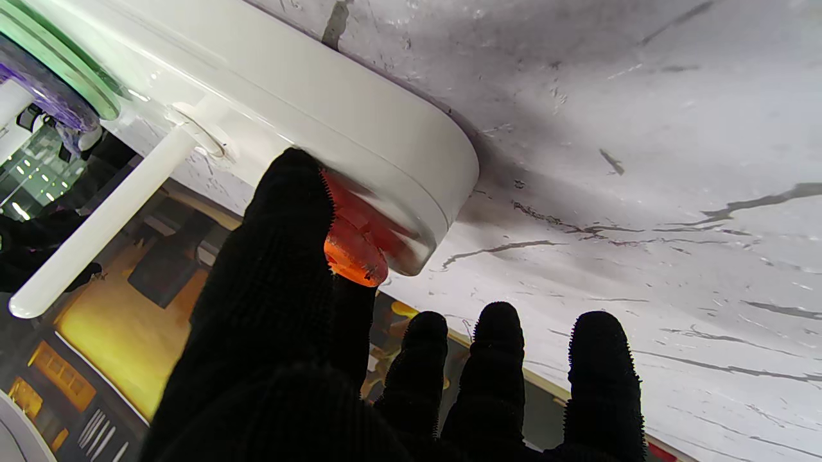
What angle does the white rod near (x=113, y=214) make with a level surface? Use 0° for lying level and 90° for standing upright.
88°.
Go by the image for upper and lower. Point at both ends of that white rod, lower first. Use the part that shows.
(x=20, y=317) and (x=191, y=130)
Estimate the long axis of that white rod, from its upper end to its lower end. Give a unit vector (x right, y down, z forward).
x=-0.53, y=0.80, z=-0.29
